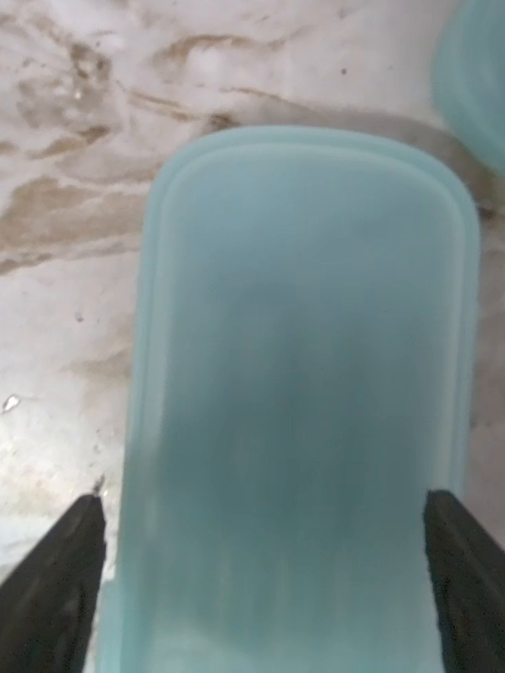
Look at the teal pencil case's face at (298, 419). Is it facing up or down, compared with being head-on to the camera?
down
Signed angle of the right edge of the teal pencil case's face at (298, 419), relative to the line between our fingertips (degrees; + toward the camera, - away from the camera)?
-1
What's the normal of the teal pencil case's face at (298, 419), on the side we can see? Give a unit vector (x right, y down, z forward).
x=-0.01, y=0.15, z=-0.99
